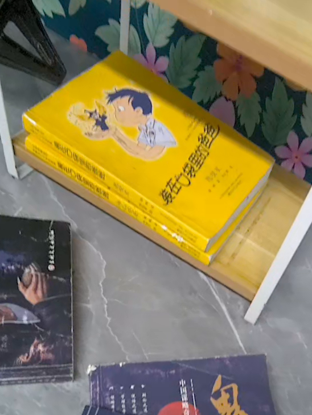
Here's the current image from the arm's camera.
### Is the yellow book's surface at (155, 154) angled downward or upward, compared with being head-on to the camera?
up

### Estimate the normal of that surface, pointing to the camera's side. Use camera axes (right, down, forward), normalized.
(0.14, -0.69, -0.71)

